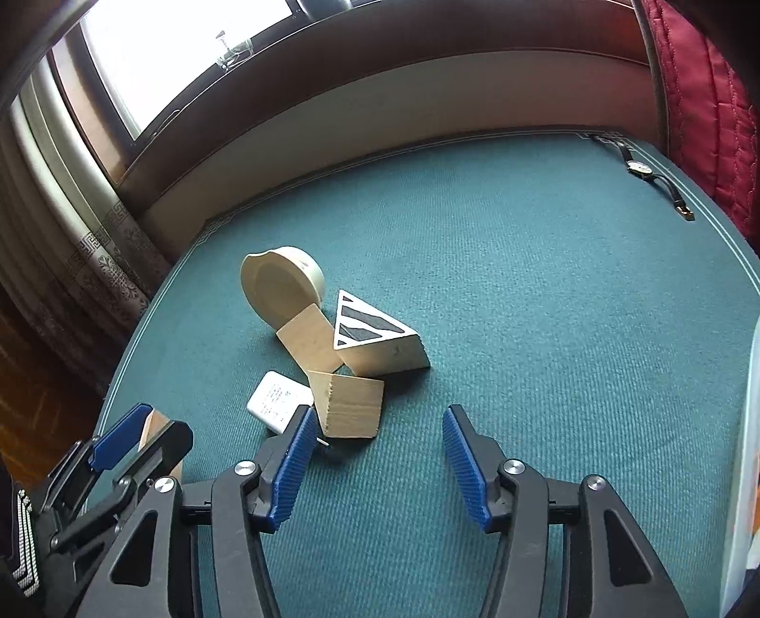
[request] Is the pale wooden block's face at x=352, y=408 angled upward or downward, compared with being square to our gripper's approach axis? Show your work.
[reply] Normal (right, down, forward): x=0.65, y=-0.09, z=-0.75
Fingers: x=0.00, y=-0.17, z=0.98
Result: upward
